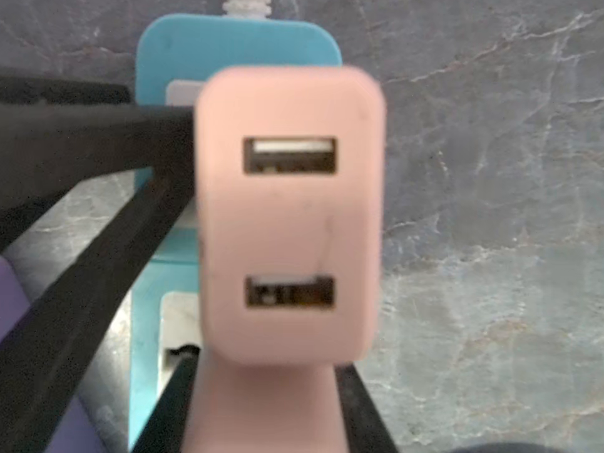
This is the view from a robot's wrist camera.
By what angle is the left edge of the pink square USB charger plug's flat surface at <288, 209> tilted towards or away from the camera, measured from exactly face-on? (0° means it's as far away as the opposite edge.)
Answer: Towards the camera by 2 degrees
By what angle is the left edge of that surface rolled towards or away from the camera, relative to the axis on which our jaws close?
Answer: Away from the camera by 2 degrees
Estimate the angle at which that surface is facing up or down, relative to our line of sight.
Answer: Down by 15 degrees
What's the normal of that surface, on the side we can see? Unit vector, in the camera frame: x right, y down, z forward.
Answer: (0.06, 0.30, -0.95)
